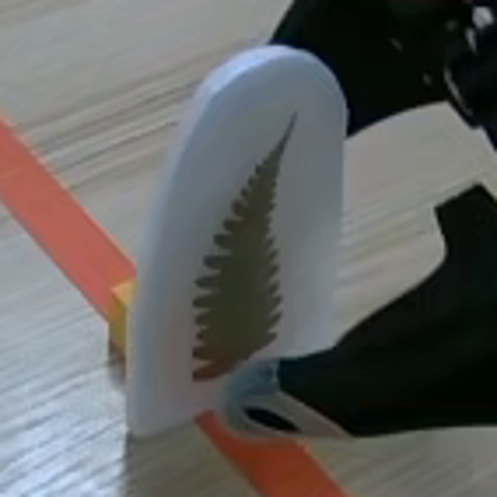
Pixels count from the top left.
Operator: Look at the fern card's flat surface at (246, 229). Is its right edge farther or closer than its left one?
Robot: Farther
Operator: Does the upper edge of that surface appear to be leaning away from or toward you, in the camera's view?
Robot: Toward me
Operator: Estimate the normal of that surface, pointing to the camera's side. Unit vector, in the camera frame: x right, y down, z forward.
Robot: (0.41, 0.63, -0.66)
